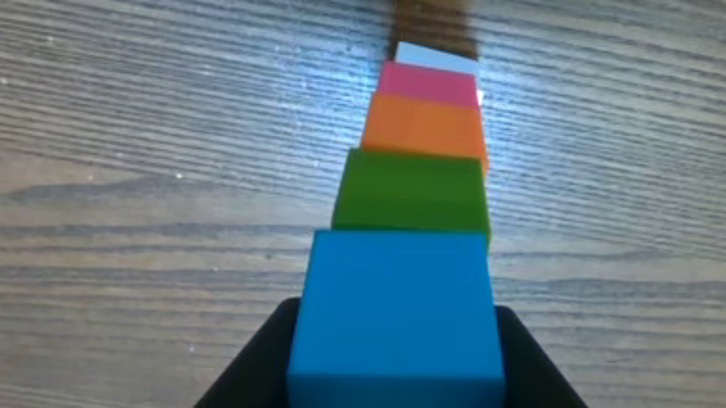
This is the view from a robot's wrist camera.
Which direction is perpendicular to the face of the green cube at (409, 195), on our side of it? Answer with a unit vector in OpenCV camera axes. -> (0.03, -0.82, -0.57)
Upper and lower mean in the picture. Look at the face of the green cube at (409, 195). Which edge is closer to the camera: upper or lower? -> Lower
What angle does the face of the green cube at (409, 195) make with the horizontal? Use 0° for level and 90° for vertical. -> 87 degrees
